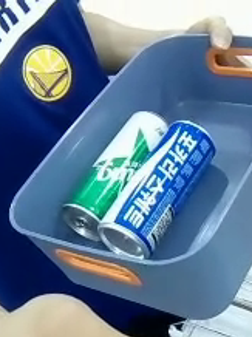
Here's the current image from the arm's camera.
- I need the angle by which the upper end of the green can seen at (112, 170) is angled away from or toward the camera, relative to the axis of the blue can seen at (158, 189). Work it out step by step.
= Ends: upper (156, 113); lower (71, 229)
Axis, lower to upper (right, down, forward): (0.52, -0.73, 0.45)
Other ends: upper (201, 127); lower (116, 253)
Other axis, lower to upper: (0.51, -0.72, 0.48)
Result: 2 degrees toward
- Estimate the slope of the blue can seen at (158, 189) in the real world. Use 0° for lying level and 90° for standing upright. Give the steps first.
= Ends: lower (116, 253); upper (201, 127)
Axis, upper to lower (right, down, forward): (-0.51, 0.72, -0.48)
Up: (-0.31, -0.67, -0.68)
Result: 0 degrees
